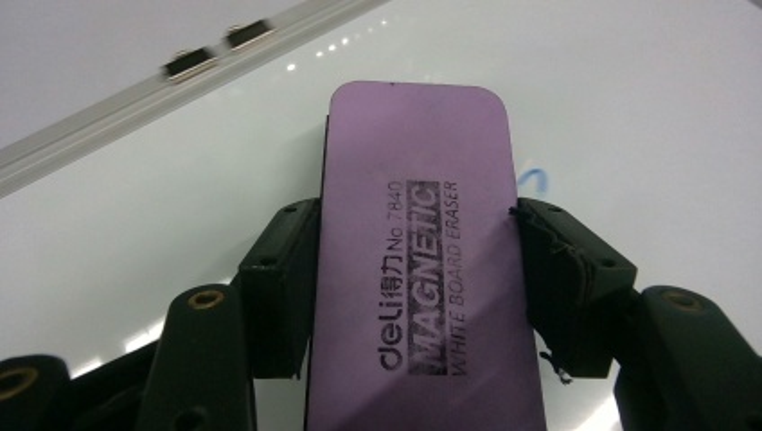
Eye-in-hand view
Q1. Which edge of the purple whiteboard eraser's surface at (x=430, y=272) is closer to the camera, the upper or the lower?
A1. lower

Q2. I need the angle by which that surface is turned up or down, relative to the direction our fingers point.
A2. up by 39°

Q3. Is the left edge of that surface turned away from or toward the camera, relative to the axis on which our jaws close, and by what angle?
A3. toward by 3°

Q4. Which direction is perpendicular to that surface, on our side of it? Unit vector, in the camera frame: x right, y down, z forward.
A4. [0.06, -0.37, -0.93]

